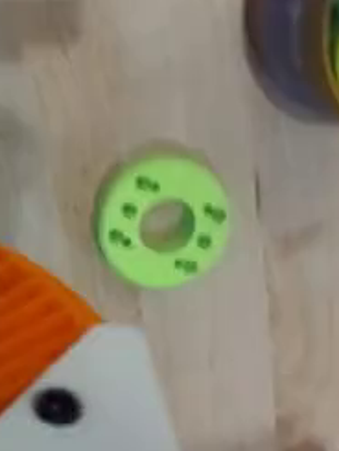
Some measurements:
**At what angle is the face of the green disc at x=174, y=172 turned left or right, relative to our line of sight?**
right by 23°

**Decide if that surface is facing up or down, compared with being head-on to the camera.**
down

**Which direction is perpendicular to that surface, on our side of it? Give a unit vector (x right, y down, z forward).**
x=0.37, y=0.29, z=-0.88

